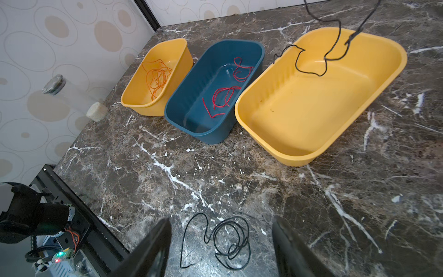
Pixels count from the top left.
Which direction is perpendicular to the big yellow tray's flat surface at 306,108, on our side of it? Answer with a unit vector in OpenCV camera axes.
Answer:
x=-0.38, y=-0.45, z=-0.81
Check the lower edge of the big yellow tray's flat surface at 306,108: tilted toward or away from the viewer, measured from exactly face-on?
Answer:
Toward
